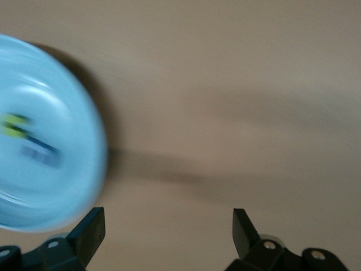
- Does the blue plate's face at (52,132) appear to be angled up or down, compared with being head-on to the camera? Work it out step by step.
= Normal (right, down, forward): (-0.13, 0.21, -0.97)
Result: Down
